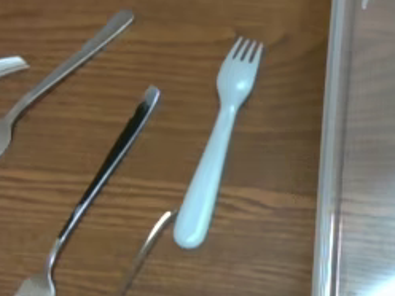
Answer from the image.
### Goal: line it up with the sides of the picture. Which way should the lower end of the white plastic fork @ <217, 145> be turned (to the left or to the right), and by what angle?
Turn it right by 17 degrees

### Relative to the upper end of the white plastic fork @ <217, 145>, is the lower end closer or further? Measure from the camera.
Closer

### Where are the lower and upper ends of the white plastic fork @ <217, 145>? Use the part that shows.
<186, 248> and <249, 38>

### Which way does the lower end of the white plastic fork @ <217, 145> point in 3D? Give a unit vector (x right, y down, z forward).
(-0.29, 0.91, -0.31)

